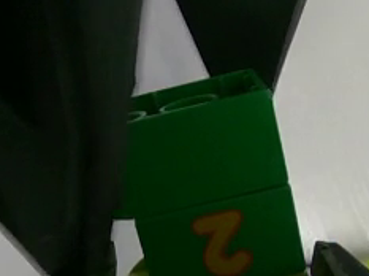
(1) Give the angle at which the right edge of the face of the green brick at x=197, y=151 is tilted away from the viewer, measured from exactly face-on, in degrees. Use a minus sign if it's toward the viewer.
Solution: -1
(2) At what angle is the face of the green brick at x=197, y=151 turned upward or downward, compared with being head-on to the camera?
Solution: 14 deg down
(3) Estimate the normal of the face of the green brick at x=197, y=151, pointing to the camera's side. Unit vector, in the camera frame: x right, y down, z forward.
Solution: [-0.03, 0.21, -0.98]
